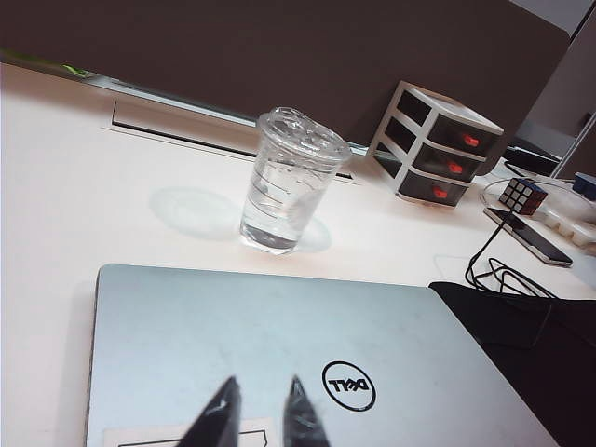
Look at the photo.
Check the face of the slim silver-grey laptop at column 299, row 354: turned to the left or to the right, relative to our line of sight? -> right
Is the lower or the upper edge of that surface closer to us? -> lower
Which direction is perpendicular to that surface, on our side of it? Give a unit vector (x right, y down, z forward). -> (0.35, -0.82, -0.46)
